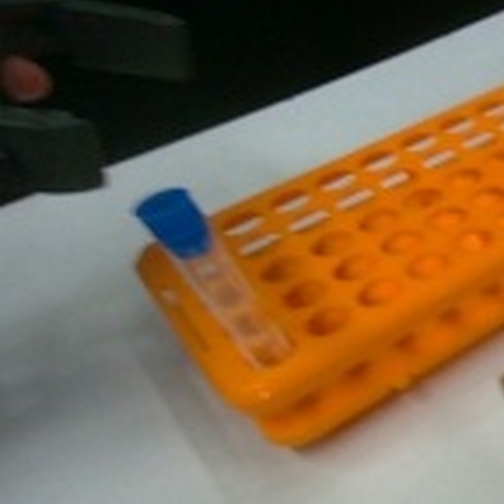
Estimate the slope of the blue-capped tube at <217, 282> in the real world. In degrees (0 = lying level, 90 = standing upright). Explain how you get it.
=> Ends: upper <154, 194>; lower <274, 363>
Axis, lower to upper (right, down, forward): (-0.37, -0.71, -0.60)
Up: (-0.39, -0.75, -0.54)
Result: 86 degrees.
